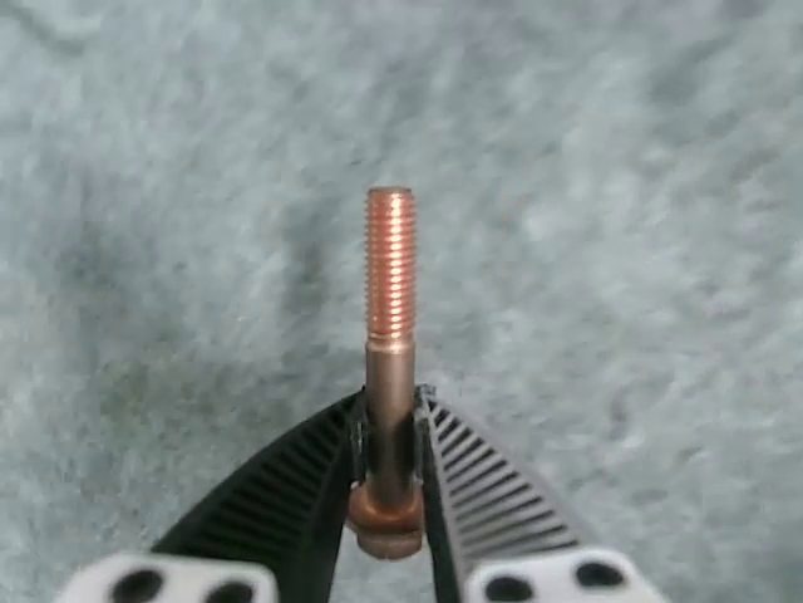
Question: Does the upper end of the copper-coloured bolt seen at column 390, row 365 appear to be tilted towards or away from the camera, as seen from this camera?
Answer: Towards the camera.

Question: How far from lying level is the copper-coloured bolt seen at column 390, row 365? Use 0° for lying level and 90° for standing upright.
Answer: 7 degrees.

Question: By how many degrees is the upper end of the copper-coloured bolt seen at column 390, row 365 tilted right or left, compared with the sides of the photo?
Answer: 1 degree right.

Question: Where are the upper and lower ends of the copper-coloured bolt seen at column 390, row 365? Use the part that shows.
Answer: column 393, row 187 and column 387, row 557

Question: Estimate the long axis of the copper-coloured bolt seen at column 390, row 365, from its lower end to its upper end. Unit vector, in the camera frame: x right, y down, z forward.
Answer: [0.02, -0.97, -0.25]

